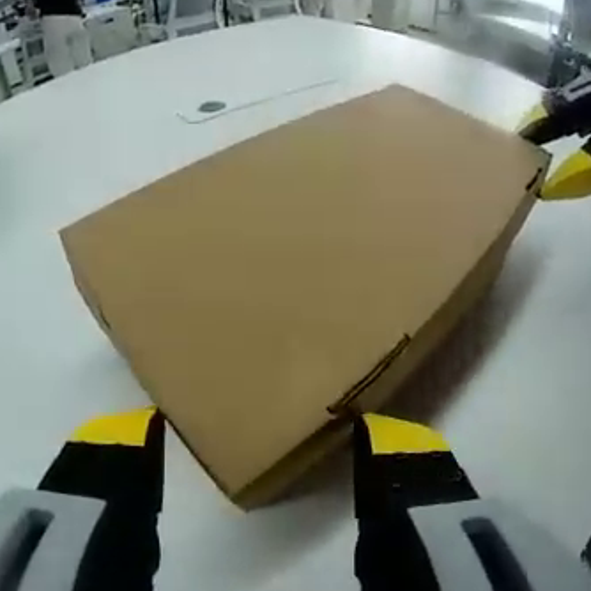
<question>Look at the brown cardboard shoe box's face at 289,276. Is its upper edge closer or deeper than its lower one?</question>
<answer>Deeper.</answer>
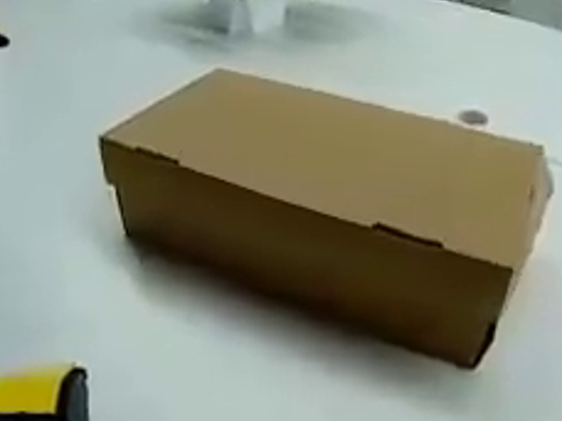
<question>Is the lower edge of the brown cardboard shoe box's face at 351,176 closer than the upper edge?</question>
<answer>Yep.</answer>
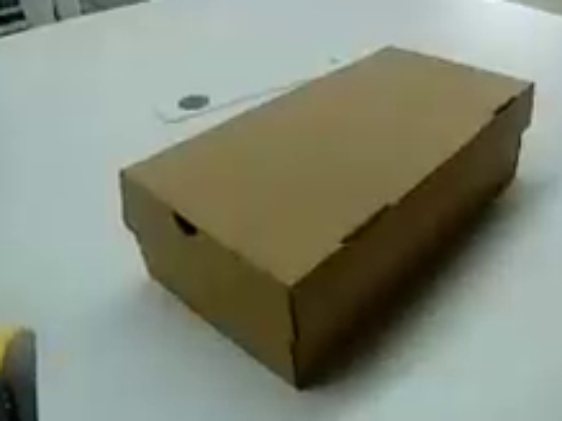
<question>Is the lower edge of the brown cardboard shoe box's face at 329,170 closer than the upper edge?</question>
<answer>Yep.</answer>
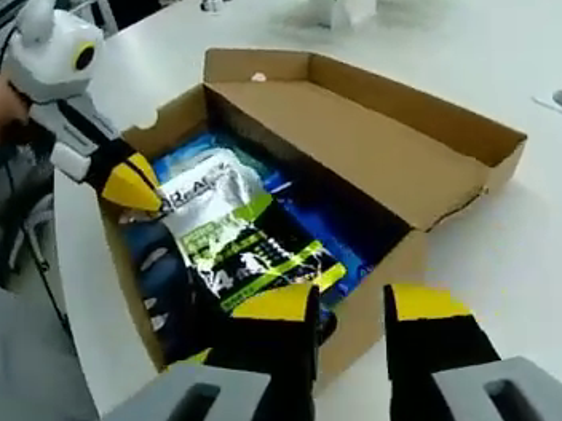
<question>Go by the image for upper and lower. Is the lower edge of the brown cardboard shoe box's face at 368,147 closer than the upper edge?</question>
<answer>Yep.</answer>
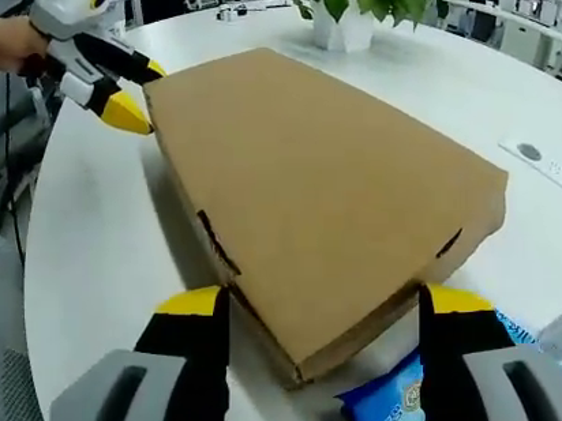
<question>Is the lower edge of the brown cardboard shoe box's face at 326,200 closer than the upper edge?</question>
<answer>Yep.</answer>
